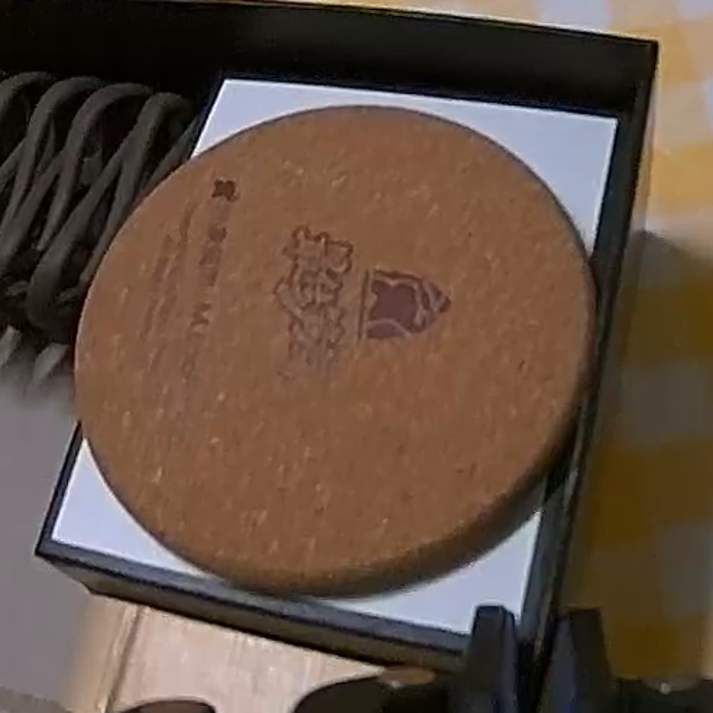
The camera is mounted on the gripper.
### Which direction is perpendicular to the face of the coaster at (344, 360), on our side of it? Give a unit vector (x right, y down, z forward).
[-0.20, -0.42, -0.88]

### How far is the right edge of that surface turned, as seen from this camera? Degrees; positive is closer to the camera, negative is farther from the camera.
13

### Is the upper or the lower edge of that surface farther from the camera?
upper

